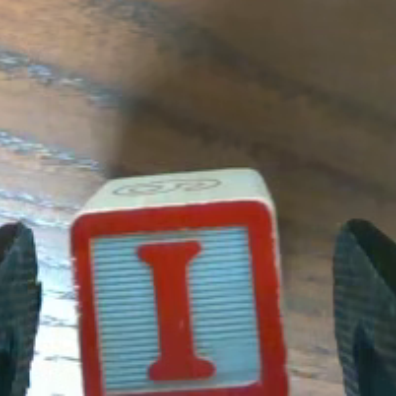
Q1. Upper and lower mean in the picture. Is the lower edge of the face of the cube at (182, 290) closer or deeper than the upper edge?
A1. Deeper

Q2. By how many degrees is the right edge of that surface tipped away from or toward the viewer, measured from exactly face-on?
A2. Toward by 4°

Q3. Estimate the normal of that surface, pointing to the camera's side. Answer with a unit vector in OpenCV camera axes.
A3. [-0.04, 0.16, -0.99]

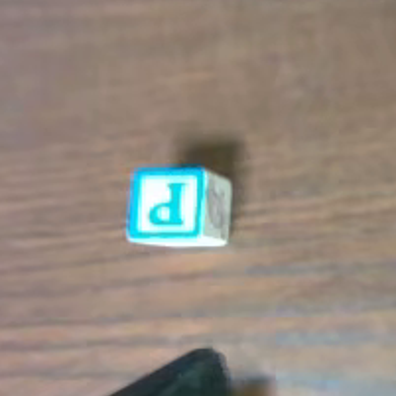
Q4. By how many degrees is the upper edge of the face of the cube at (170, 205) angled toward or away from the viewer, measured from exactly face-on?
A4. Away by 8°

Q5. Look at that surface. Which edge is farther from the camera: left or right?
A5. Left

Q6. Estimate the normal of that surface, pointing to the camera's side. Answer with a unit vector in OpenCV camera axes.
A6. [-0.41, -0.13, -0.90]

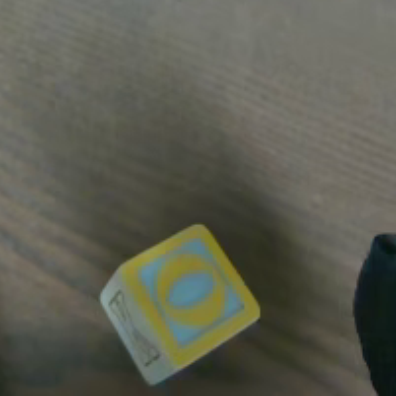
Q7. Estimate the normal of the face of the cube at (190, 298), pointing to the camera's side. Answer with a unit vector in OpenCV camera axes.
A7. [0.29, -0.34, -0.89]

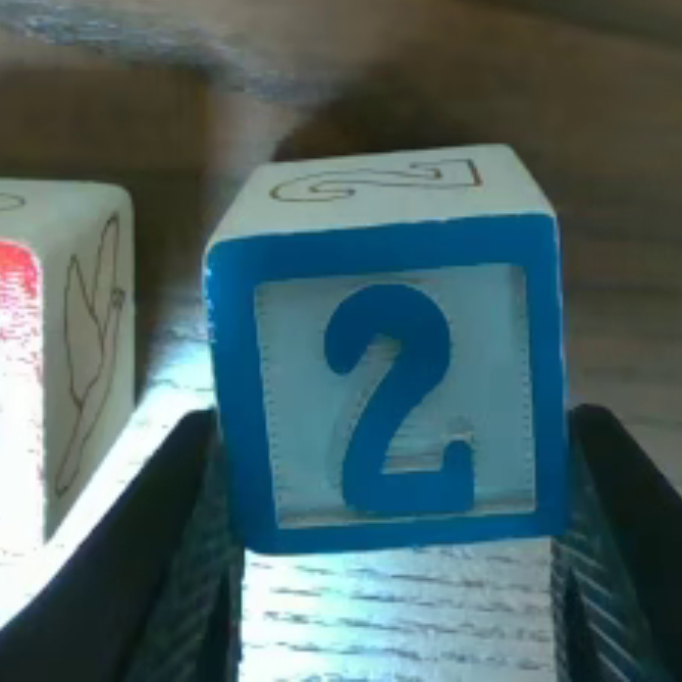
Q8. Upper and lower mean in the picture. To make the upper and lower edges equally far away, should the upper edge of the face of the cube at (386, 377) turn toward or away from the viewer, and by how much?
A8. Turn it away from the viewer by 21°

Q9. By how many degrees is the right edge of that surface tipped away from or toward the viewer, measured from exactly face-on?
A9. Toward by 1°

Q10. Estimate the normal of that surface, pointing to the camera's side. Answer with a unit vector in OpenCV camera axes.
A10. [-0.06, 0.32, -0.95]

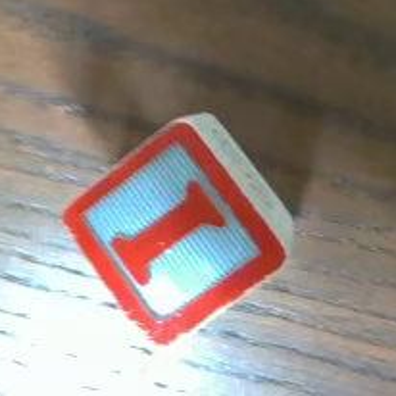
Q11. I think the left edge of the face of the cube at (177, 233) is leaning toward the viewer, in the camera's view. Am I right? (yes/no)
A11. No

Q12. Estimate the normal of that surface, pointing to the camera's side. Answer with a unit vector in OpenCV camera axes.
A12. [-0.16, 0.16, -0.97]

